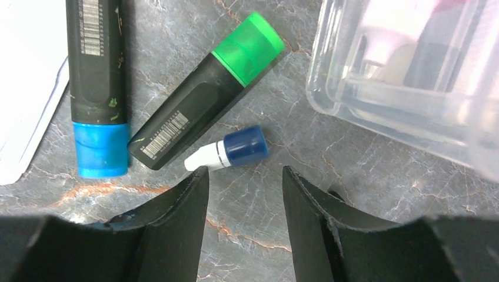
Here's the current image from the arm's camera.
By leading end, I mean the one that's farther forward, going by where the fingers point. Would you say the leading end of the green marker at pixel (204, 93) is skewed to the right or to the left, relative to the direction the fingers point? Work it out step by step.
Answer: Ends: upper (270, 25); lower (140, 160)
Axis, lower to upper (right, down, forward): (0.71, -0.69, -0.13)
Fingers: (0.00, -0.77, 0.63)
Result: To the right.
